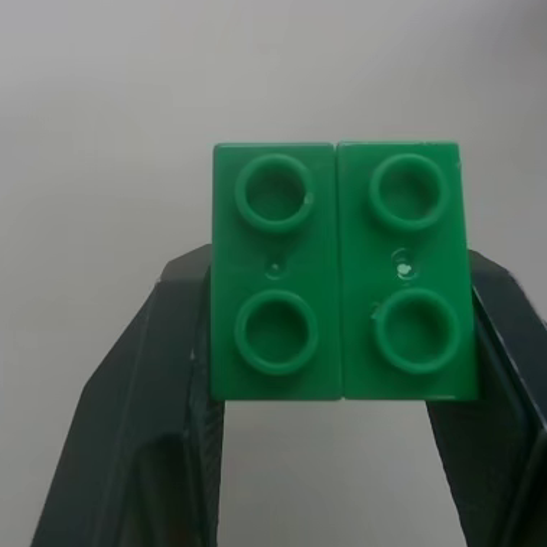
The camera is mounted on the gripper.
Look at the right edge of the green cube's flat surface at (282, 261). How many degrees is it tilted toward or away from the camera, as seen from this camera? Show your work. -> Normal (right, down, forward): [-0.03, -0.10, -0.99]
Result: 1 degree toward
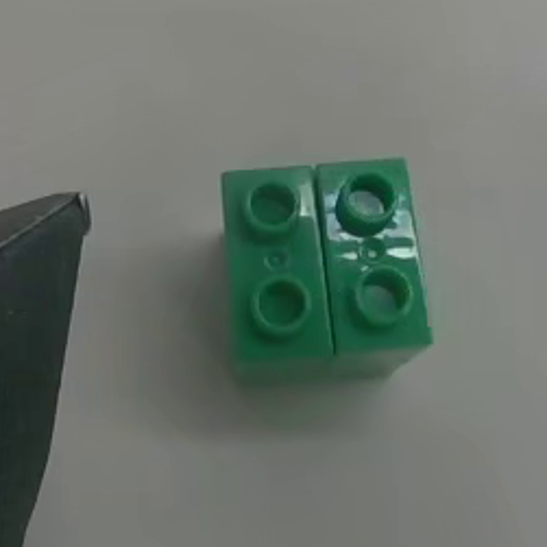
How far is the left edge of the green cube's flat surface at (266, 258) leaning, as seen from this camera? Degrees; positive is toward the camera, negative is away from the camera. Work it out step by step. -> Normal (right, down, forward): [-0.06, -0.20, -0.98]
Result: -4
